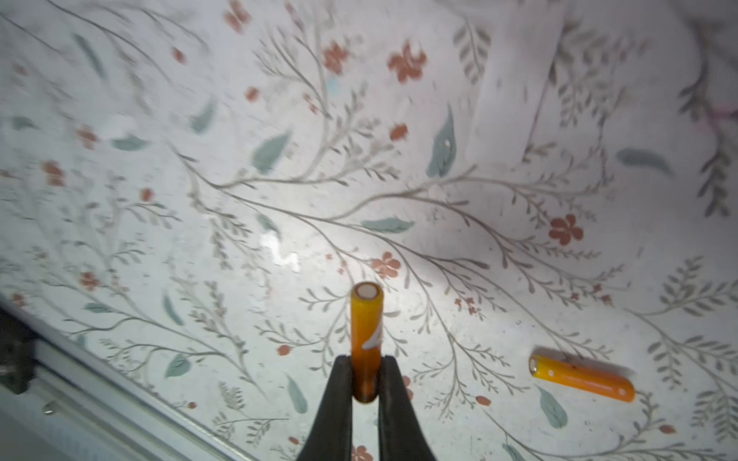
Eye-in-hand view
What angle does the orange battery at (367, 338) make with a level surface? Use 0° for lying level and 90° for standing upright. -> 10°
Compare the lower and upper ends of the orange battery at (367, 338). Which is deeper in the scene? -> lower
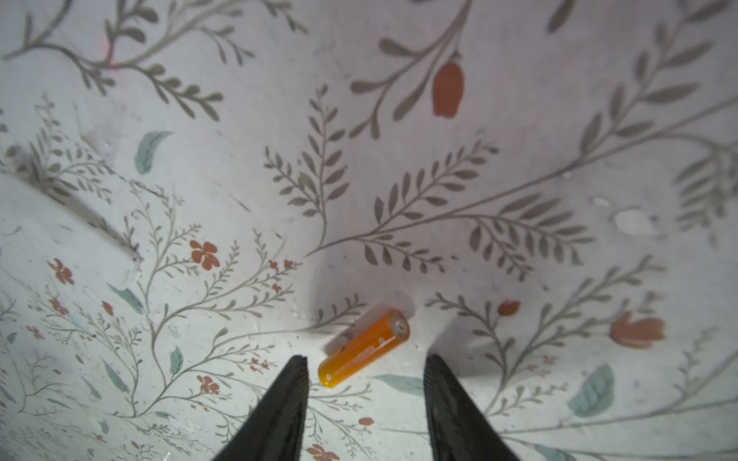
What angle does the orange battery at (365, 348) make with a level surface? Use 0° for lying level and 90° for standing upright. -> 4°
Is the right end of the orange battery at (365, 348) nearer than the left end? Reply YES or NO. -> YES
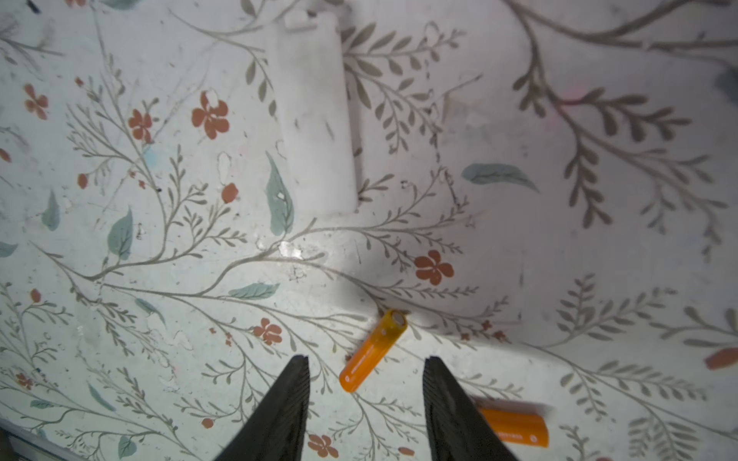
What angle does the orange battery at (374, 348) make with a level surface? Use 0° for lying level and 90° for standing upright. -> 5°
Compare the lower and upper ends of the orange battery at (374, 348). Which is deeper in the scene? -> lower
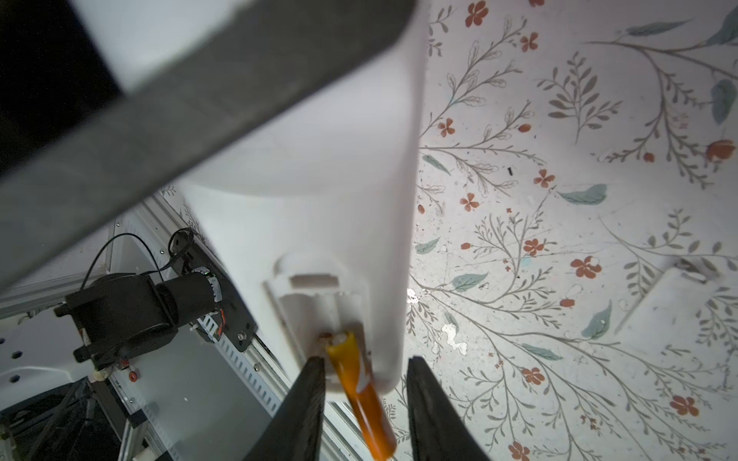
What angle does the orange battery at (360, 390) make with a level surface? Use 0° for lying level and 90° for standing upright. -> 12°
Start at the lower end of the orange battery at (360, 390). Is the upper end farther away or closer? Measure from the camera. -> closer
